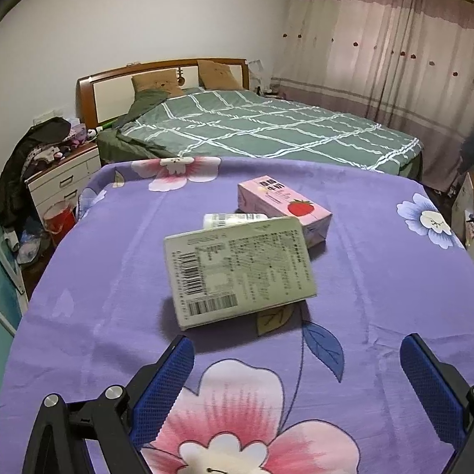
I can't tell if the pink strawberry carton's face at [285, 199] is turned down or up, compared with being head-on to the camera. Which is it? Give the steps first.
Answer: Normal (right, down, forward): (-0.06, -0.79, -0.61)
Result: up
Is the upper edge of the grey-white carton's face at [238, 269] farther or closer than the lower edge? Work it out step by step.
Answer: Normal (right, down, forward): (0.13, -0.30, -0.94)
Result: farther
